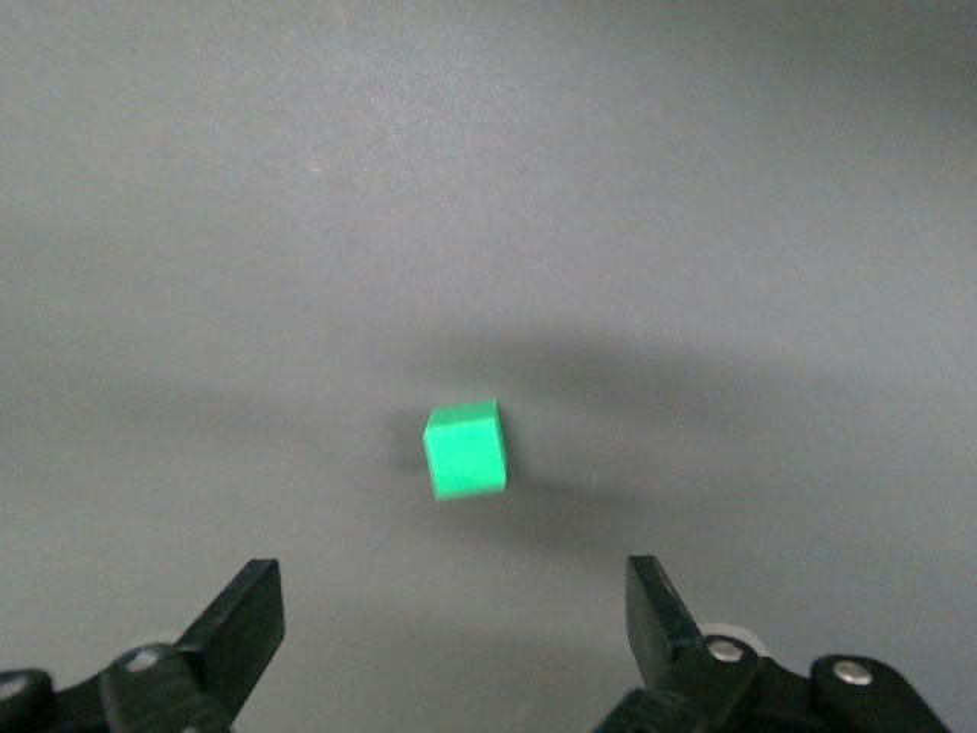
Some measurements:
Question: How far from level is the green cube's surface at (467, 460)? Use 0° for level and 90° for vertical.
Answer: 1°

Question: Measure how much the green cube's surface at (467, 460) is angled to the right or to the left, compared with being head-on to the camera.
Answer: left by 2°

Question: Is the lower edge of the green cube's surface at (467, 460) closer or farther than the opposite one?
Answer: farther

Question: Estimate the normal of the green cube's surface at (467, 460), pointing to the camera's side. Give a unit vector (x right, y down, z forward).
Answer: [0.00, 0.21, -0.98]

